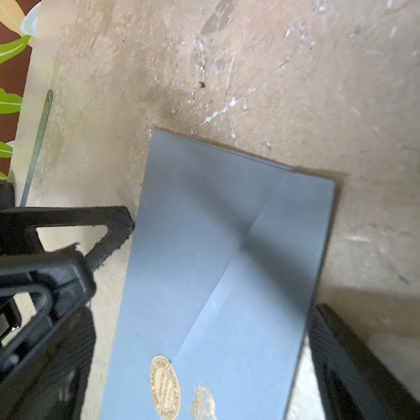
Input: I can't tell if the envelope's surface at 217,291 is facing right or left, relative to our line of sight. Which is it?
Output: left
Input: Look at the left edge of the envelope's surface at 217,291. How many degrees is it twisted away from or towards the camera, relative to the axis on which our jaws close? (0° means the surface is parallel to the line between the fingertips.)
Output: away by 46°
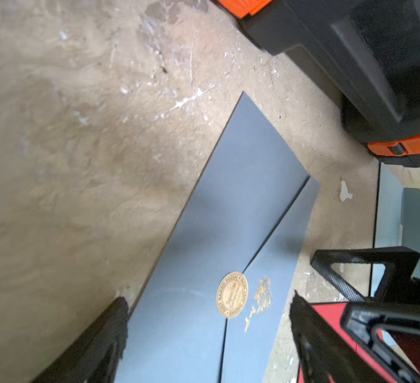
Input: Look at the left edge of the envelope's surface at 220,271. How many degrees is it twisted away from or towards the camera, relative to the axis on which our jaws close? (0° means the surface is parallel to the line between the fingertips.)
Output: towards by 36°
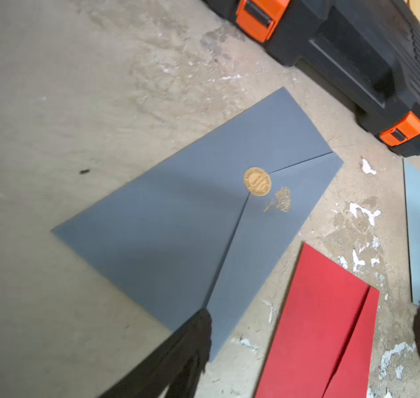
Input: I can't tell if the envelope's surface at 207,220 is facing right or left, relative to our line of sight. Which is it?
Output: right
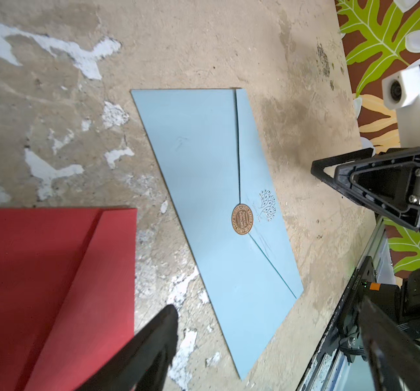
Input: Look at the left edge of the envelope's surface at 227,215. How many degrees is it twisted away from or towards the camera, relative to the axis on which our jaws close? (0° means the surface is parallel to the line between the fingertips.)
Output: towards by 51°
